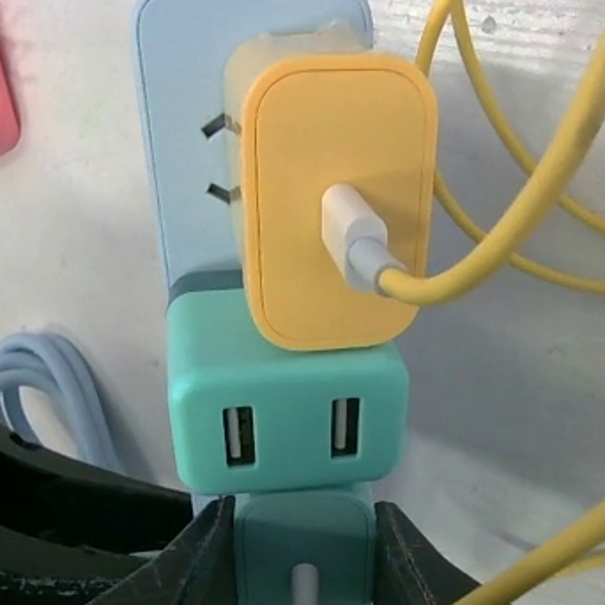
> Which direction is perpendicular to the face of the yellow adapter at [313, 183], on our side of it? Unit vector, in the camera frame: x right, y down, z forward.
x=0.02, y=0.35, z=-0.94
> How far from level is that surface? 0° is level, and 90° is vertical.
39 degrees.
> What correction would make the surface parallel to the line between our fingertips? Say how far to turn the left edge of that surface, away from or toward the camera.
Turn it away from the camera by 2 degrees.
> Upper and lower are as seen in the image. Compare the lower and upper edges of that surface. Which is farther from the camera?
The lower edge.
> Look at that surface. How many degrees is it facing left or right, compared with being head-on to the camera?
Right by 2 degrees.
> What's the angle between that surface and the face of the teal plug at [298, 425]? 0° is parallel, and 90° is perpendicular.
5 degrees.
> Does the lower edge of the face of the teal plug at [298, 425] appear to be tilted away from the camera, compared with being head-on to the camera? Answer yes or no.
Yes.
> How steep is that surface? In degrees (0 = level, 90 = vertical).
40 degrees.
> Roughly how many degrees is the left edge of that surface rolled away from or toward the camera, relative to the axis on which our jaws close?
Toward the camera by 5 degrees.
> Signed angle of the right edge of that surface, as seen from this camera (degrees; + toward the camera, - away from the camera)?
-4
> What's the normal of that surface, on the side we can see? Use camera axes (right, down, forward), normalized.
x=0.06, y=0.28, z=-0.96
